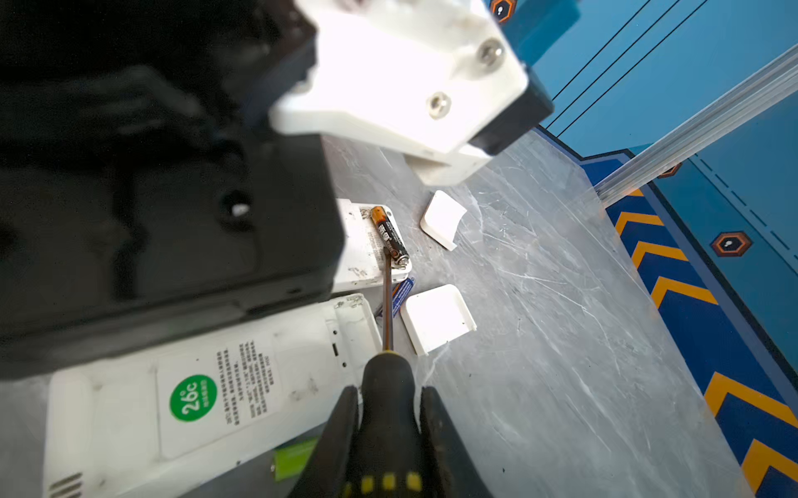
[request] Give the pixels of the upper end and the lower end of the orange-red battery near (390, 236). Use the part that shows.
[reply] (374, 207) and (405, 265)
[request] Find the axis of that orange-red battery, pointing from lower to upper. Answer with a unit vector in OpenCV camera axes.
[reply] [-0.47, -0.82, 0.34]
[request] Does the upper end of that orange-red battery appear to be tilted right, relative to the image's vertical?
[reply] no
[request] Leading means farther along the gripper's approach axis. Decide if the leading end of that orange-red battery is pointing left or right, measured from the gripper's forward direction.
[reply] left
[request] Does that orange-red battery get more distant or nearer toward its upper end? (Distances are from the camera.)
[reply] more distant
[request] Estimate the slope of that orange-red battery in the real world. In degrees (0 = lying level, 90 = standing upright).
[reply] 4 deg
